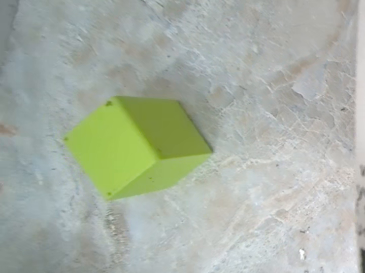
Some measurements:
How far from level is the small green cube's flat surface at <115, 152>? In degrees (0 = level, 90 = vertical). 0°
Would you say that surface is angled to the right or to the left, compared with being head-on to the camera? left
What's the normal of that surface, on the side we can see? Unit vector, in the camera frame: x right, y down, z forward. x=-0.67, y=0.06, z=-0.74
